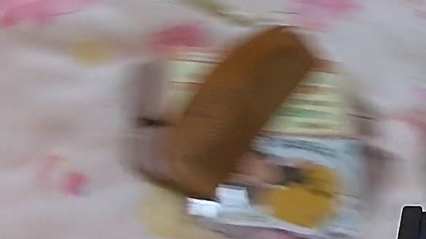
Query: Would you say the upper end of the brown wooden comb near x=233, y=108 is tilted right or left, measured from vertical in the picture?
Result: Right
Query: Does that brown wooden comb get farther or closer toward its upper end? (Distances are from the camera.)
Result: Farther
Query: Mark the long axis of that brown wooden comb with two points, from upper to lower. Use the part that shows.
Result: x=295, y=32 and x=175, y=187
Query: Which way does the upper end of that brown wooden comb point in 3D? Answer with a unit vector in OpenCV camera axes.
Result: (0.57, -0.70, 0.43)
